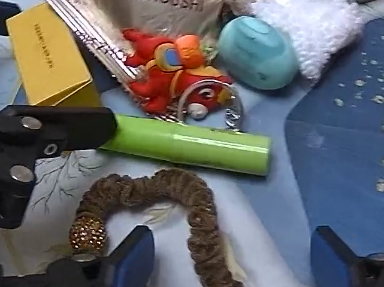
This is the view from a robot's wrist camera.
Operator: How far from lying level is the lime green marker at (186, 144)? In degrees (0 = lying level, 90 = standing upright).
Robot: 1°
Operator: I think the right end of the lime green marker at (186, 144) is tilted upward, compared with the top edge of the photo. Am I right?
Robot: no
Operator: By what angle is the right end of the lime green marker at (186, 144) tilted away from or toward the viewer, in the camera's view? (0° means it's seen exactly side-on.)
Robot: toward the viewer by 16°
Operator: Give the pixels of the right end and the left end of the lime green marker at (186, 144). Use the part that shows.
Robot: (269, 160) and (104, 128)
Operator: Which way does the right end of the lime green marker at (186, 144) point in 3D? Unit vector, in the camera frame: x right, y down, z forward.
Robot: (0.95, 0.18, -0.25)
